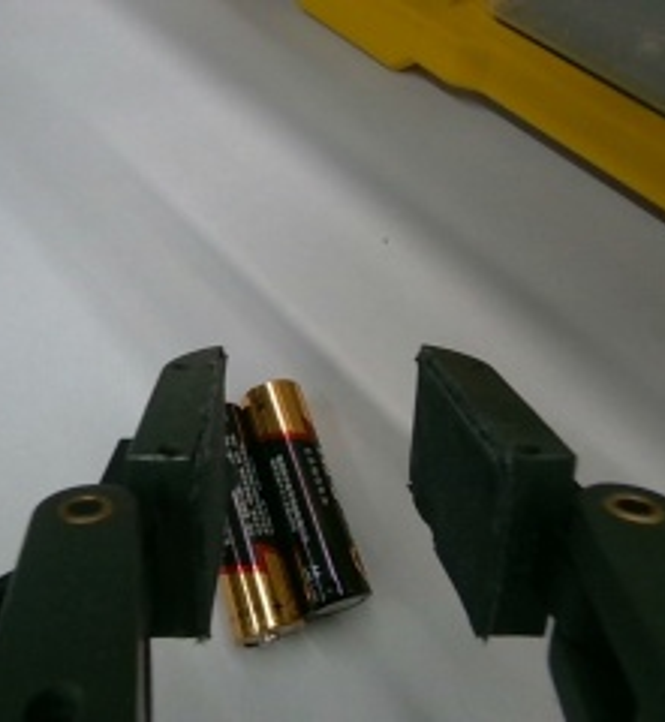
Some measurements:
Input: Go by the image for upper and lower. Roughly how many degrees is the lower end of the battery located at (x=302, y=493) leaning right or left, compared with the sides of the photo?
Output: Right by 18°
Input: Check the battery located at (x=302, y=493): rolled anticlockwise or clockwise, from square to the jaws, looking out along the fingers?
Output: Anticlockwise
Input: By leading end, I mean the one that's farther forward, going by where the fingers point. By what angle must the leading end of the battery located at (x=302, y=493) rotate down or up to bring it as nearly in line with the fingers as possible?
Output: Turn it down by 43°
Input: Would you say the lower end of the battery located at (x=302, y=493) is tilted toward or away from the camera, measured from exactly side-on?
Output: Toward
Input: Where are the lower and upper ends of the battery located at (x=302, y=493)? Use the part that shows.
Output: (x=341, y=610) and (x=266, y=383)
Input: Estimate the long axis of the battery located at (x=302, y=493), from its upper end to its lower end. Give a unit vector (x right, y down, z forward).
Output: x=0.33, y=0.84, z=-0.44
